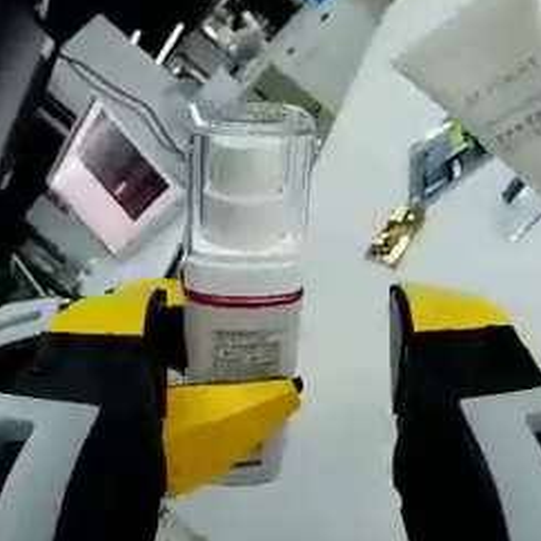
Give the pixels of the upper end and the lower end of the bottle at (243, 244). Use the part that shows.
(252, 102) and (235, 385)

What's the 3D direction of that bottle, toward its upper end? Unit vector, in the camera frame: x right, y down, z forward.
x=0.07, y=-0.90, z=-0.44

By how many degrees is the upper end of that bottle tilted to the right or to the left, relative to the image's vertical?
4° right

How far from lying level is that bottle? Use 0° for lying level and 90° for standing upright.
35°

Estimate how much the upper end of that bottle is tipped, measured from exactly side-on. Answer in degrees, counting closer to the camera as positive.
26

